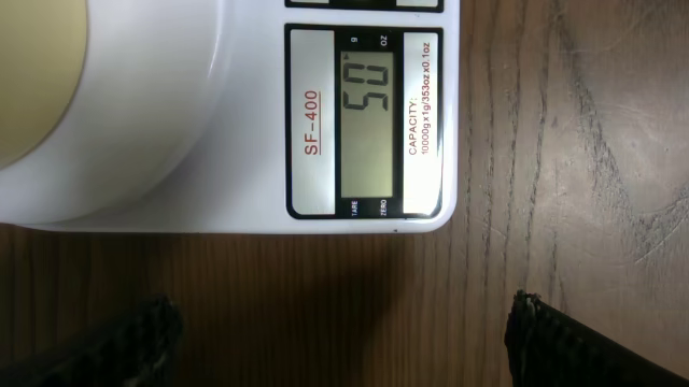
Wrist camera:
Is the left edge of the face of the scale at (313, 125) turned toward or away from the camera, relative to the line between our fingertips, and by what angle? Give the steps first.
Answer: Normal (right, down, forward): [0.06, 0.06, -1.00]
Line between the fingertips: [1.00, 0.01, -0.01]
Result: Toward by 4°
